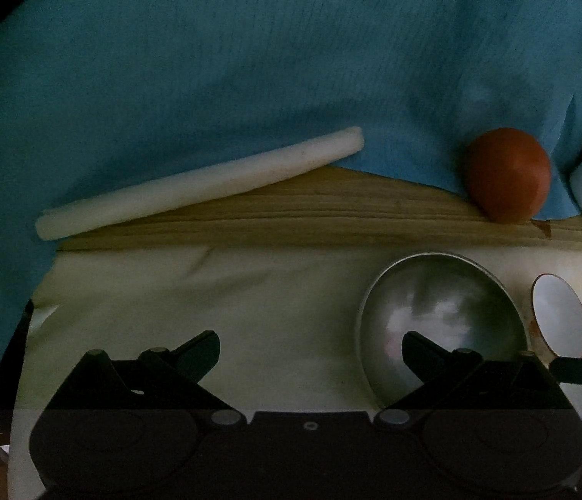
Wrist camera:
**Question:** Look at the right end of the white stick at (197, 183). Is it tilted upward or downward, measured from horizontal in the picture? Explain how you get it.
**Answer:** Ends: right (366, 151); left (39, 240)
Result: up

